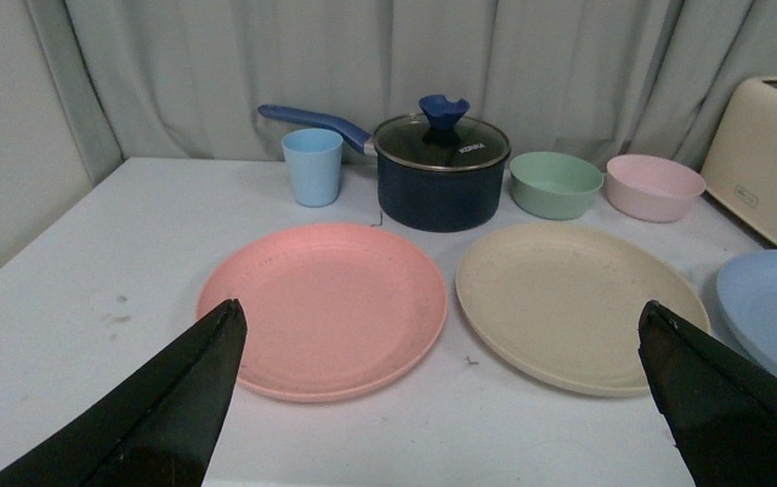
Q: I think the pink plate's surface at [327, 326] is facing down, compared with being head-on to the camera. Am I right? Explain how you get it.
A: Normal (right, down, forward): x=0.01, y=-0.81, z=-0.59
Result: no
